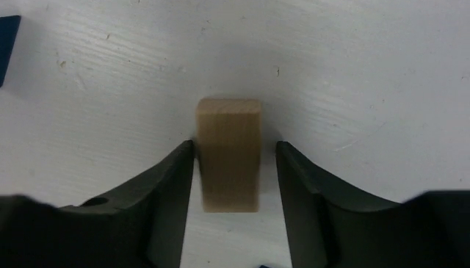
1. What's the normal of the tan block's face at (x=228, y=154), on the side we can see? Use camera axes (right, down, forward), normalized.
[-0.09, 0.47, -0.88]
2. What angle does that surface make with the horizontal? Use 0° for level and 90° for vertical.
3°
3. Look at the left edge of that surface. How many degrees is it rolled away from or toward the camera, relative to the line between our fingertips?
4° away
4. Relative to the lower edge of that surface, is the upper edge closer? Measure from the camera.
Yes
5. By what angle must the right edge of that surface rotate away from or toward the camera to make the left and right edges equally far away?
Turn it 8° away from the camera
